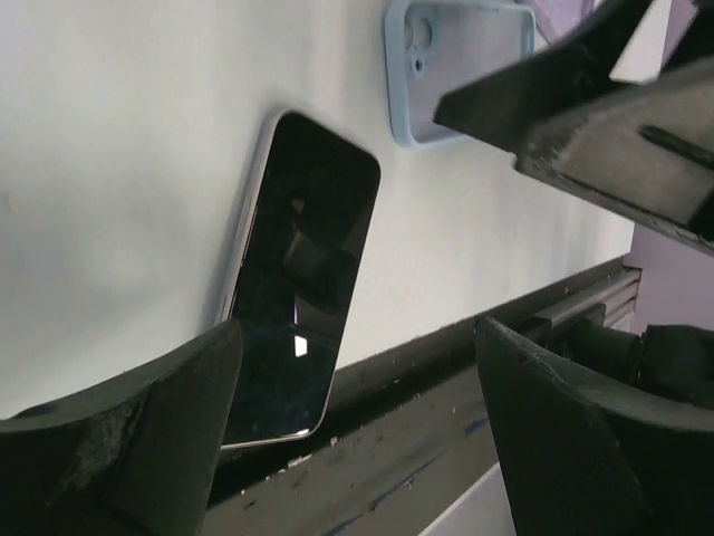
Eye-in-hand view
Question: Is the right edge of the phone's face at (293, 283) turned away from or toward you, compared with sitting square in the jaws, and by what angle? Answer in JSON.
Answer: {"direction": "away", "degrees": 45}

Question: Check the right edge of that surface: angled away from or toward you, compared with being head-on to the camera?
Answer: Away.

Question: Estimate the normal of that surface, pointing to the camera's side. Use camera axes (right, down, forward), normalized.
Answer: [0.70, 0.16, -0.69]

